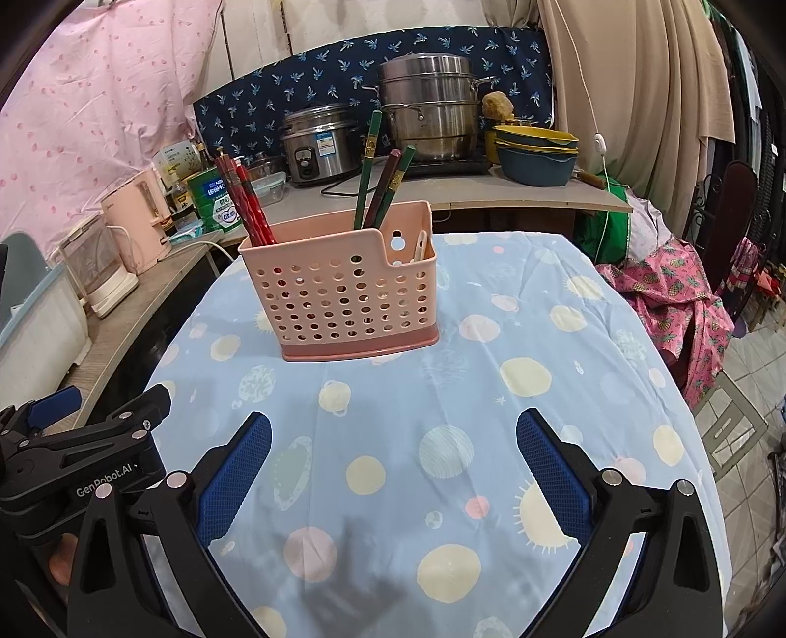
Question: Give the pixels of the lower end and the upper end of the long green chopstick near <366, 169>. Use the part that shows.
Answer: <356, 229> and <378, 109>

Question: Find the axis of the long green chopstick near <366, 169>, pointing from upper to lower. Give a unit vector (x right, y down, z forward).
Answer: (-0.19, 0.75, 0.63)

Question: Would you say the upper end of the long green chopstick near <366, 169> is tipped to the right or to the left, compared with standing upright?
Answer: to the right

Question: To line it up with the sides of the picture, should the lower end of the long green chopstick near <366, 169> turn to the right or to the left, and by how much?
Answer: turn it to the right by 10 degrees

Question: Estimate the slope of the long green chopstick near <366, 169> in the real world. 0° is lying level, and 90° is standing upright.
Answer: 72 degrees

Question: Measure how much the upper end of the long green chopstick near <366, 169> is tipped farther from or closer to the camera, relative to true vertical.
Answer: 0 degrees

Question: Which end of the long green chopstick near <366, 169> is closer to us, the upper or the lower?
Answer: the upper end

